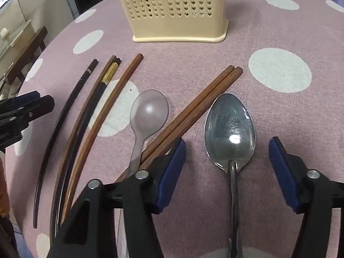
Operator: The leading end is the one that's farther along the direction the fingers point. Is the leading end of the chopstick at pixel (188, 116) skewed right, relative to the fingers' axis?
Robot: Yes.
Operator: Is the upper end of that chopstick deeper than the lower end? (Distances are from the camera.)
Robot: Yes.
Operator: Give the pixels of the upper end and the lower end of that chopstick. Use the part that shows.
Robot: (238, 65) and (139, 168)
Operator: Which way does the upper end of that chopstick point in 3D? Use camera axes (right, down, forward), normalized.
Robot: (0.69, -0.70, 0.16)
